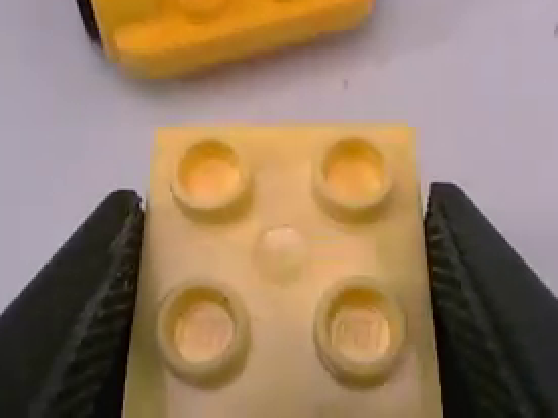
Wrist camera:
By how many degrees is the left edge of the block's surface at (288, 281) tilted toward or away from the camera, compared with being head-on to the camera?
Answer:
0°.
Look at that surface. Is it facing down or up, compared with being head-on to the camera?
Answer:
Up.
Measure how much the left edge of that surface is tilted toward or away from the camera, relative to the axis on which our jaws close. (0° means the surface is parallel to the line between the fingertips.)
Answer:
0°.
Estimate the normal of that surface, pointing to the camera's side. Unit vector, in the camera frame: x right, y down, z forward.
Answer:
[-0.02, -0.29, -0.96]
